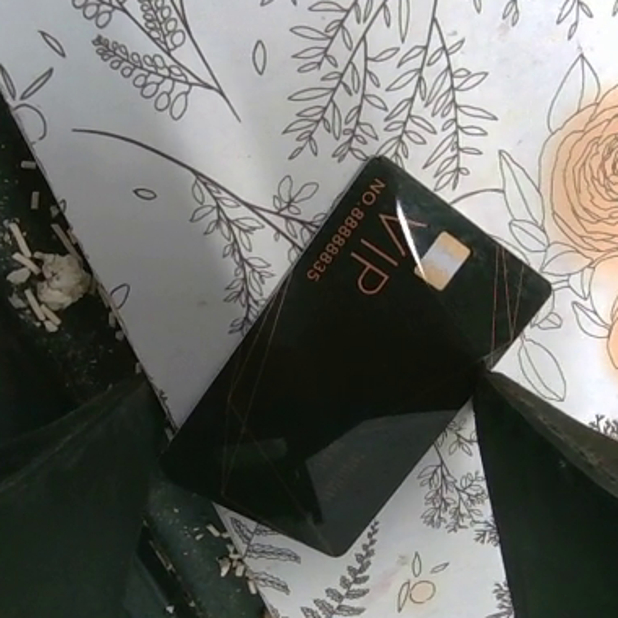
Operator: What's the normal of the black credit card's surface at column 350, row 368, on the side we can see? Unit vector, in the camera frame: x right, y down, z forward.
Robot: [0.14, 0.33, -0.93]
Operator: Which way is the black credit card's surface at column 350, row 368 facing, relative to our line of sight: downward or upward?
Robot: downward
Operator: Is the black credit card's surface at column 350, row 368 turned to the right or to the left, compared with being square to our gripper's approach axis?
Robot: to the right
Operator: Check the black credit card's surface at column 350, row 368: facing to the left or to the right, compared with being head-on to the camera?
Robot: to the right
